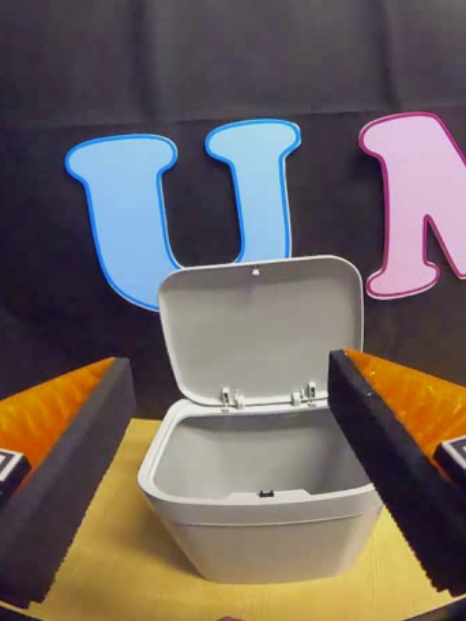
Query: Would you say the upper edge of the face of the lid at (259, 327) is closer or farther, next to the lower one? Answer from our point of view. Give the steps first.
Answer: Normal (right, down, forward): (-0.03, 0.47, -0.88)
Result: Closer
